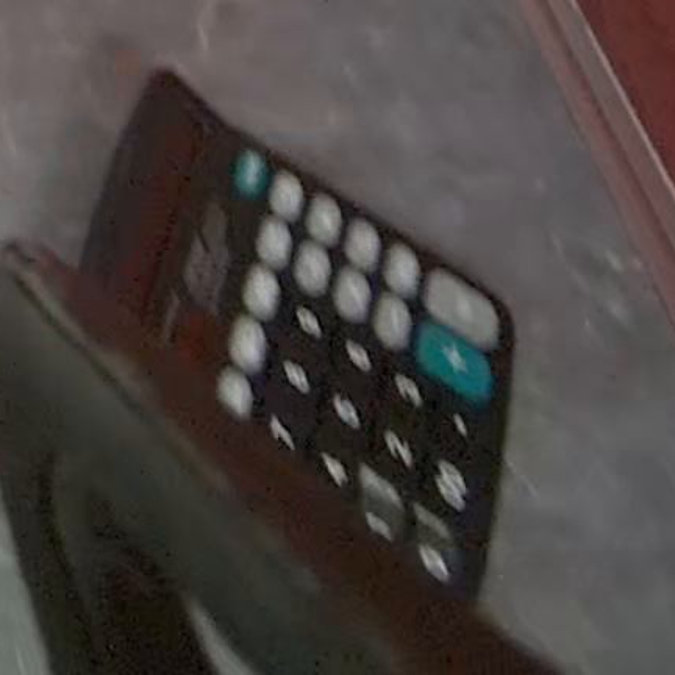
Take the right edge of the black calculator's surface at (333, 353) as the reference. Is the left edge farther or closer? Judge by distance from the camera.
closer
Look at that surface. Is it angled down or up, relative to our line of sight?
up
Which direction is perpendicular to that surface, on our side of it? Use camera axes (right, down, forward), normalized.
x=0.56, y=-0.26, z=-0.79
